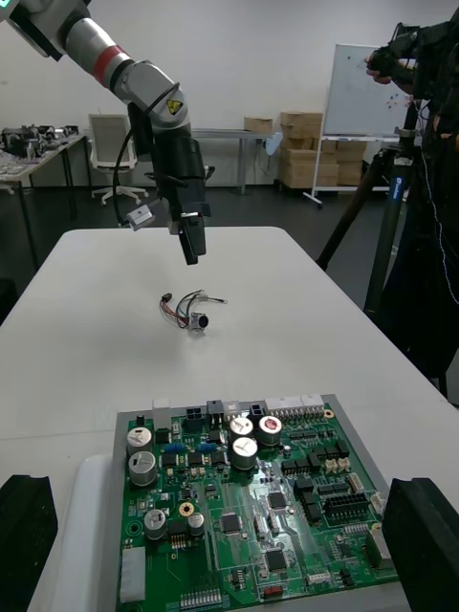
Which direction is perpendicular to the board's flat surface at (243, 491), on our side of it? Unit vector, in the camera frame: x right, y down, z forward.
[0.04, -0.86, -0.50]
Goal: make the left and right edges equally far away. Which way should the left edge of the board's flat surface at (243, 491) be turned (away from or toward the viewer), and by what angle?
Turn it away from the viewer by 5°.
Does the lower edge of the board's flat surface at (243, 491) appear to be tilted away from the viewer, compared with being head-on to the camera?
No.
